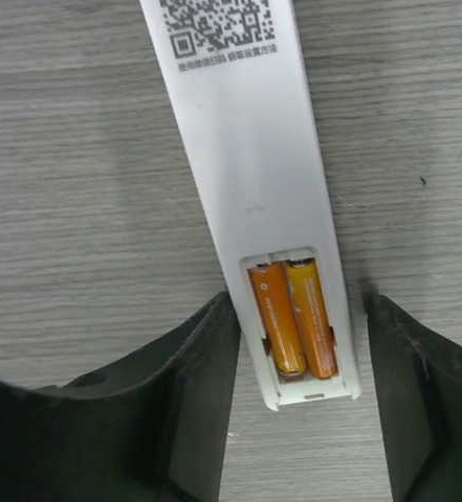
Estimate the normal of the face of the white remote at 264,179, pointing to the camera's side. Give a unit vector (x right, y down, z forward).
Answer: [-0.16, 0.40, -0.90]
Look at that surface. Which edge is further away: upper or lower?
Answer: lower
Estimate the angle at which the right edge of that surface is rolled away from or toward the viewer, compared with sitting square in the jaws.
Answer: 0°
